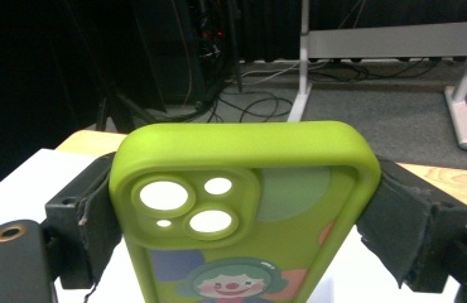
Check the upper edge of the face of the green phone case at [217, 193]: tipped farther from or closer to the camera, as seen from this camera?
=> Closer.
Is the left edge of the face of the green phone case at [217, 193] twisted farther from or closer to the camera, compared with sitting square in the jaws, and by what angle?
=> 4° closer.
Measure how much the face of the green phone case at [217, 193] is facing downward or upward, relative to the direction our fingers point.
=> 20° down.
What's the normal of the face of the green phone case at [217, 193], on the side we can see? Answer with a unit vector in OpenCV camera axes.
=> x=0.14, y=0.61, z=-0.78
